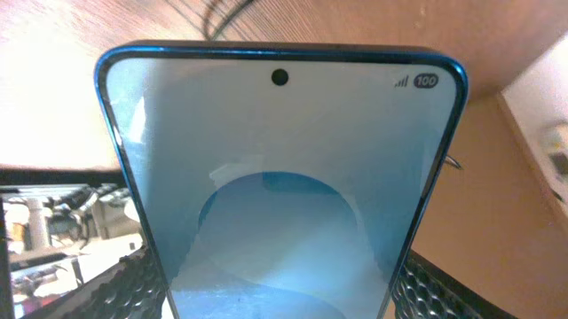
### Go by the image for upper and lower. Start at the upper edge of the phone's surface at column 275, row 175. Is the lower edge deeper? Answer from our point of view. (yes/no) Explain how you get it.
Normal (right, down, forward): (-0.01, 0.51, -0.86)
Result: yes

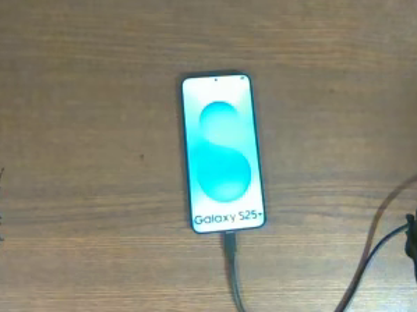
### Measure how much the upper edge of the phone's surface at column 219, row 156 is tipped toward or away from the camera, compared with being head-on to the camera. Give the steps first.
Normal (right, down, forward): (0.11, -0.05, -0.99)
Result: away by 3°

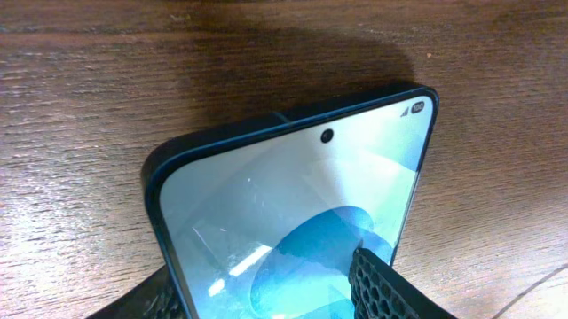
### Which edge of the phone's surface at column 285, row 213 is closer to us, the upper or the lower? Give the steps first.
Normal (right, down, forward): (0.36, 0.45, -0.82)
Result: upper

